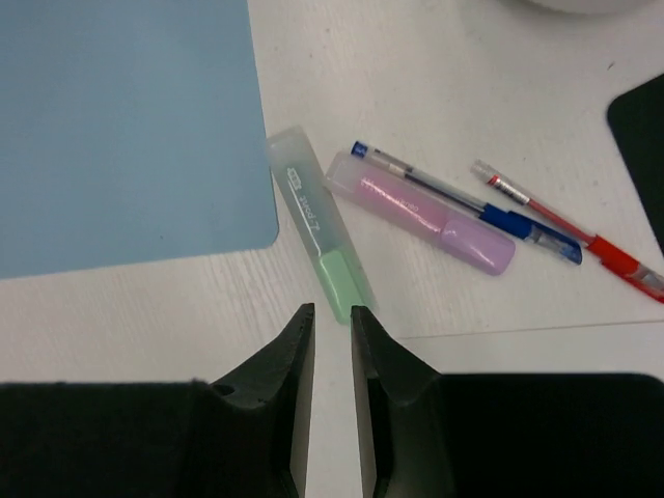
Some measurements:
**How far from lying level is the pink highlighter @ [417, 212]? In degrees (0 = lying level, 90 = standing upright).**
3°

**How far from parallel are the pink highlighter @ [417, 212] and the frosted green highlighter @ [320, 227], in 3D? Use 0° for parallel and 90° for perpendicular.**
38°

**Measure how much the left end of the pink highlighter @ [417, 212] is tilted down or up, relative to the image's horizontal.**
Up by 28°

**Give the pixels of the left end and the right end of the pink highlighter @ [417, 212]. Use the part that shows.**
[330, 166] and [510, 262]

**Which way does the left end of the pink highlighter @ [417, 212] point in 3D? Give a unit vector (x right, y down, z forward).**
[-0.88, -0.47, 0.03]

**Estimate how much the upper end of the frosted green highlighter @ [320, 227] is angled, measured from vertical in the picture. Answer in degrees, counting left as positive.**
24

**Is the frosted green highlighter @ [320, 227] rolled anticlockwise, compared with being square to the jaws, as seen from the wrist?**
Yes

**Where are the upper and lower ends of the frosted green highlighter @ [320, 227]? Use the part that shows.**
[279, 133] and [361, 318]

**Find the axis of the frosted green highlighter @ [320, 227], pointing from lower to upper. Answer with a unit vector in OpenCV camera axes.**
[-0.40, -0.91, -0.04]

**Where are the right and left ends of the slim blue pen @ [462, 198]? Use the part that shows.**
[584, 256] and [353, 147]

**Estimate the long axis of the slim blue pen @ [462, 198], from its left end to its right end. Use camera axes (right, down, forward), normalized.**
[0.91, 0.42, -0.01]

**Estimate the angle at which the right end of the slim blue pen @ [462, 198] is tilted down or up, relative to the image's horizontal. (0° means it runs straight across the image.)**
Down by 25°

